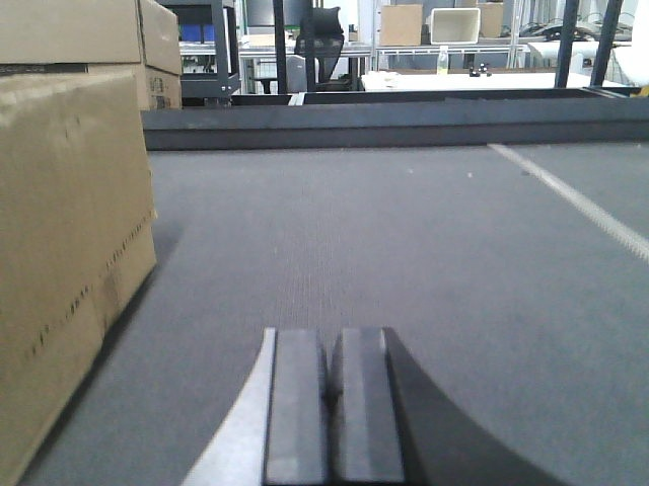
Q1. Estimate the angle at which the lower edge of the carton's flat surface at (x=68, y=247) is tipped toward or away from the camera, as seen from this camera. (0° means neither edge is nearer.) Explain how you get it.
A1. Normal (right, down, forward): x=1.00, y=0.00, z=0.03
Result: away by 1°

